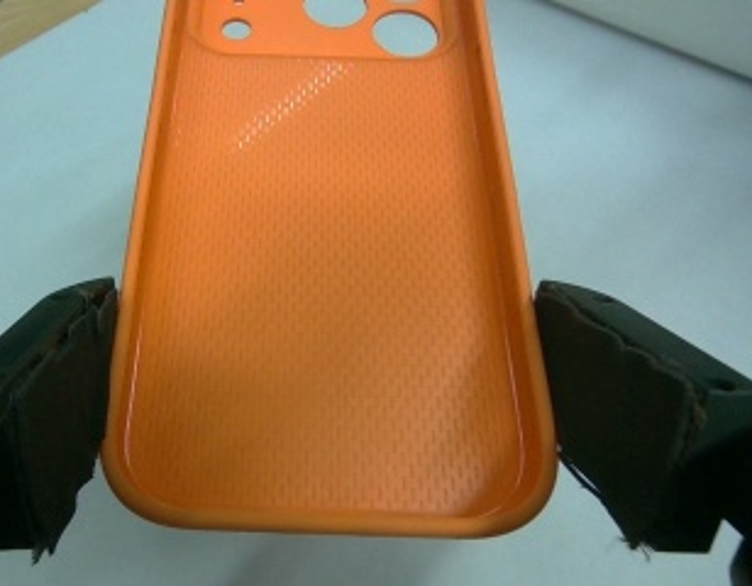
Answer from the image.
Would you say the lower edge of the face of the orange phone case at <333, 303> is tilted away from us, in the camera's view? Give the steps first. Normal (right, down, forward): x=0.16, y=-0.35, z=-0.92
Result: Nope.
